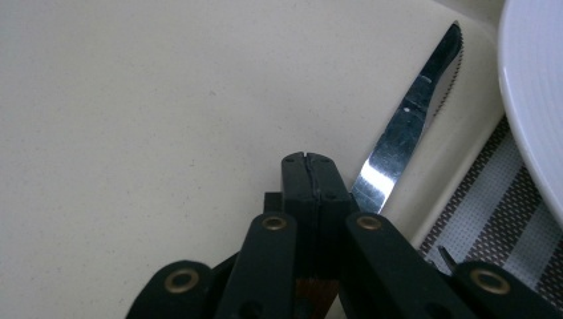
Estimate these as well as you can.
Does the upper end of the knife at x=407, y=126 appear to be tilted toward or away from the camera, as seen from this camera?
away
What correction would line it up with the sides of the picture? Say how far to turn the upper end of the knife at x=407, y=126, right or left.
turn it 30 degrees left
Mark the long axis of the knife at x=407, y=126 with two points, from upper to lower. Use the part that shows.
x=465, y=26 and x=359, y=209
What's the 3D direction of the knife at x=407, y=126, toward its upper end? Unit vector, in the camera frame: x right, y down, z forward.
(0.56, -0.79, 0.27)
